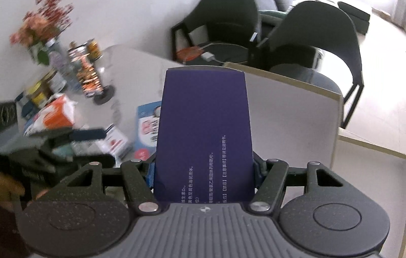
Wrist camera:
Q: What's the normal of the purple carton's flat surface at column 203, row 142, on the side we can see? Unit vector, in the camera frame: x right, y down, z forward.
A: x=-0.03, y=-0.37, z=-0.93
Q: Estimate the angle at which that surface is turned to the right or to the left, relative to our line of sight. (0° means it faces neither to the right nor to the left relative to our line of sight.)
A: 1° left
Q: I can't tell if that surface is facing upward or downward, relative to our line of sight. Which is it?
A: up
